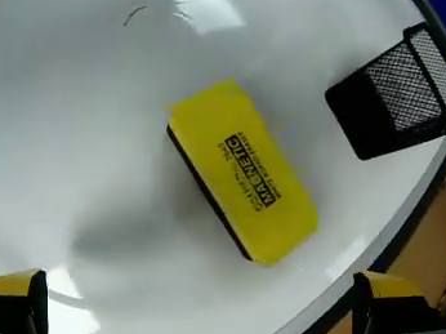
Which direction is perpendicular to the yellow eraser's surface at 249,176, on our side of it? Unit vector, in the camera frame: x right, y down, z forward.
(0.25, -0.18, -0.95)
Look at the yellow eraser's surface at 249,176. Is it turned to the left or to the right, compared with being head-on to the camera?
to the right
